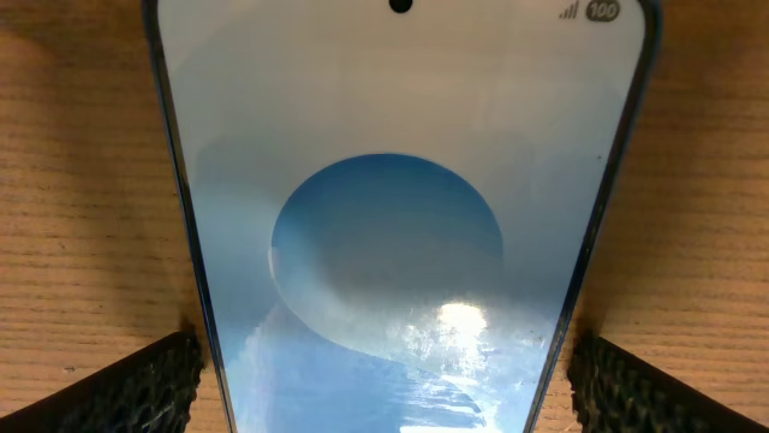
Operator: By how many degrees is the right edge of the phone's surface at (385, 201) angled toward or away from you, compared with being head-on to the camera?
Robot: 2° toward
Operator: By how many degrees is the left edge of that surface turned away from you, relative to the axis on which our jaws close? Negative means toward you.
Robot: 1
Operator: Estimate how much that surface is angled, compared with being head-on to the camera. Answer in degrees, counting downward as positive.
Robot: 24
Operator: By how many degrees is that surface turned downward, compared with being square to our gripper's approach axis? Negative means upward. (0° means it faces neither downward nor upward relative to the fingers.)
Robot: 0
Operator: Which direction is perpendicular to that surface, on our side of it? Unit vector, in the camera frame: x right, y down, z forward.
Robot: [-0.03, 0.44, -0.90]
